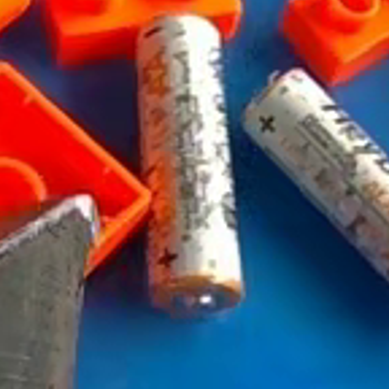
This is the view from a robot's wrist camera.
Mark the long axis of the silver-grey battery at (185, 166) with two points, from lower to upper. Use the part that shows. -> (202, 315) and (167, 16)
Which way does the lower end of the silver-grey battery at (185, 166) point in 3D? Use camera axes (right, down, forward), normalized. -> [0.11, 0.90, -0.43]
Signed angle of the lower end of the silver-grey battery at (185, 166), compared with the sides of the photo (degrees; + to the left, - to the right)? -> -7
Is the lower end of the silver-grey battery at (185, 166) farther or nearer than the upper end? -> nearer
